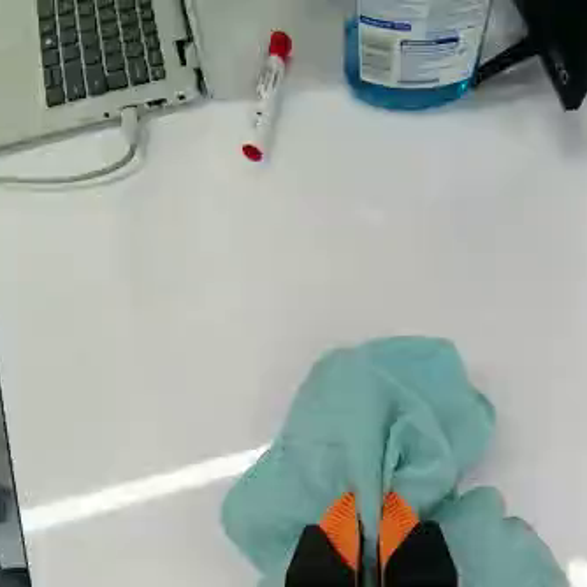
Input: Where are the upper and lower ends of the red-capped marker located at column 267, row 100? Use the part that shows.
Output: column 283, row 32 and column 253, row 161
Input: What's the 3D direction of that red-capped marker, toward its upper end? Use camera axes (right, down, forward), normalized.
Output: [0.19, -0.88, 0.44]
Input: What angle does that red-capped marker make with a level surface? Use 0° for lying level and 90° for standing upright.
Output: 1 degree.
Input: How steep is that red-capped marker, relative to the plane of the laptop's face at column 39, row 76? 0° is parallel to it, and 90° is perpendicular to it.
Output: 1 degree.
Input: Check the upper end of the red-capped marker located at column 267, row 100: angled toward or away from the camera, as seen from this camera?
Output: Away from the camera.
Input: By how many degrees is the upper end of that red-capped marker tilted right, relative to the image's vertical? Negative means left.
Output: 13
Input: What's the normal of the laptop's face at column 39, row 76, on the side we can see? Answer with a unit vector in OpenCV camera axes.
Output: [-0.07, -0.45, -0.89]
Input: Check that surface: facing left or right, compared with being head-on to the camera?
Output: Left.
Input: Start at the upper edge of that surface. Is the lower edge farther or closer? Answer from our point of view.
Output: Closer.
